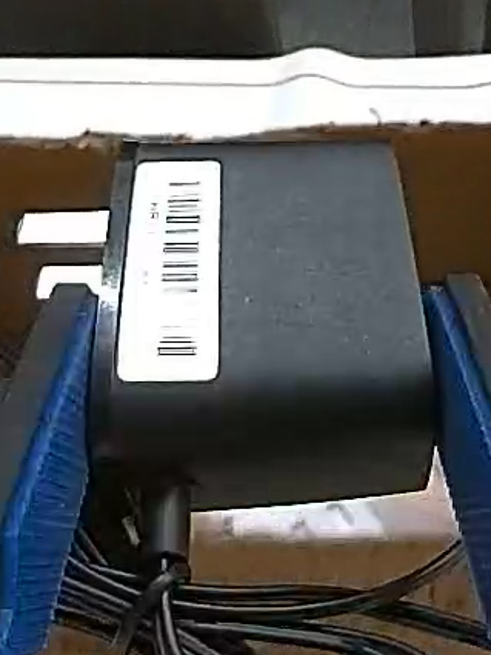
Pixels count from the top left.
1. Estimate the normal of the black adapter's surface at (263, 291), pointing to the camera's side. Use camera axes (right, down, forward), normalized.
(-0.04, -0.47, -0.88)
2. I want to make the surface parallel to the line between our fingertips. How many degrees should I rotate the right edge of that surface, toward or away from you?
turn it away from me by 2 degrees
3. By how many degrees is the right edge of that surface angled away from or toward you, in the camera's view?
toward me by 1 degree
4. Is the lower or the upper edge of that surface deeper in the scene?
the upper edge
